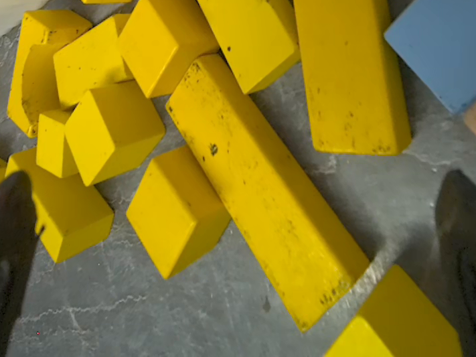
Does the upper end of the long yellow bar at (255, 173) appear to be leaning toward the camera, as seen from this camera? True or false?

false

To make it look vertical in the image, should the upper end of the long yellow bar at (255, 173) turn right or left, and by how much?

turn it 33 deg right

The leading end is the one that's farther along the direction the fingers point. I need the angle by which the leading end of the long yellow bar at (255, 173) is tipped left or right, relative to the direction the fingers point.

39 deg left

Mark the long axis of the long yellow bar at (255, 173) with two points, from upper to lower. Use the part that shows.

(187, 69) and (339, 301)

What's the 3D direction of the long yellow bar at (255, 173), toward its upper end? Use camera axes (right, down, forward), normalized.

(-0.59, -0.79, 0.17)

